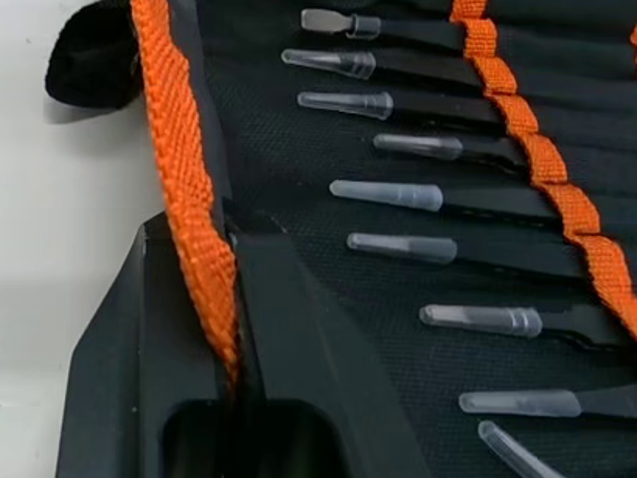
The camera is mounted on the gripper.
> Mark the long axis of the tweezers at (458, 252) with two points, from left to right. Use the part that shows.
(347, 241) and (588, 264)
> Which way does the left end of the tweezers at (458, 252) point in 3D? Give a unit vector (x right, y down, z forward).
[-0.93, -0.08, -0.36]
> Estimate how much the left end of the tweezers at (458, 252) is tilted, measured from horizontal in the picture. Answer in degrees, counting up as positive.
5
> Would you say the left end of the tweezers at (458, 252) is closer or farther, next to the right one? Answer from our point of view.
closer
